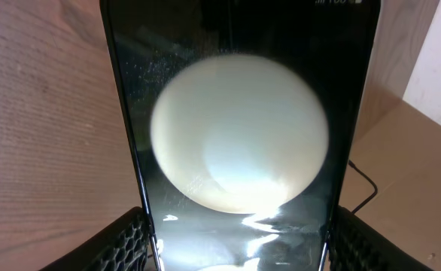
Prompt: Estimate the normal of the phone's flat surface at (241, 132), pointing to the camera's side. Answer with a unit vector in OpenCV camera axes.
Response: x=-0.11, y=0.42, z=-0.90

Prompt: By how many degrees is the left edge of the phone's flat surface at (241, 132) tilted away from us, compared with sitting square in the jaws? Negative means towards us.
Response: 2

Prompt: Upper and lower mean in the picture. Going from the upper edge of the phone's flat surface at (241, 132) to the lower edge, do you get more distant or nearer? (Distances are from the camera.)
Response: More distant.

